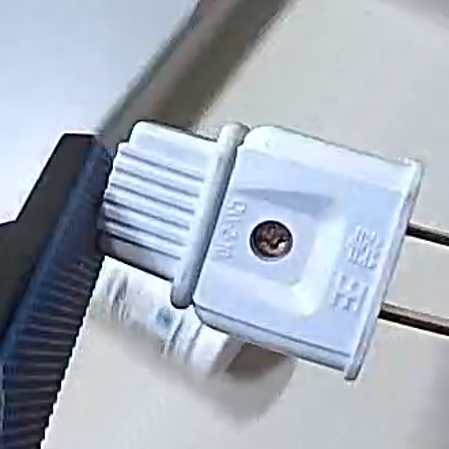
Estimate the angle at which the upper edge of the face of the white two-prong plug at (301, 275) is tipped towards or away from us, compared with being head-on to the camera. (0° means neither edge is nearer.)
Towards by 10 degrees

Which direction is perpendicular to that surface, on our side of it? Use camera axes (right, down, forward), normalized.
(0.03, 0.11, -0.99)

